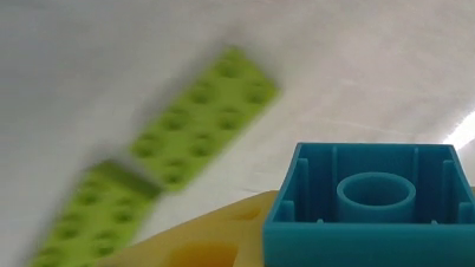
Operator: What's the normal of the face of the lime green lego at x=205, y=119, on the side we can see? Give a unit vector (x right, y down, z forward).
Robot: x=-0.17, y=0.17, z=-0.97
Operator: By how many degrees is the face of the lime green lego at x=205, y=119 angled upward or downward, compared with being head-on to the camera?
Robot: 8° downward.
